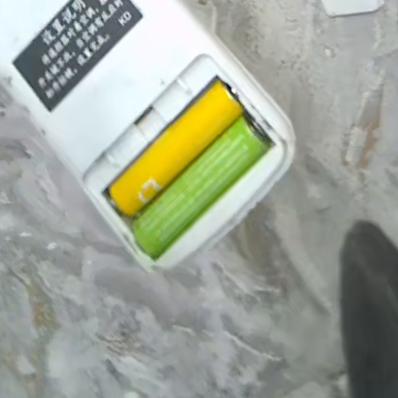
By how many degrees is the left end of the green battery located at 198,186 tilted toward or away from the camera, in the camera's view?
away from the camera by 19°

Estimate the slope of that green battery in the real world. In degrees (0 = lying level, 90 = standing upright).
42°

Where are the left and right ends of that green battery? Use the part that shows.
138,246 and 256,130

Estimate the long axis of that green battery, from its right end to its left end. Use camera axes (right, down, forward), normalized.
x=-0.72, y=0.61, z=0.32

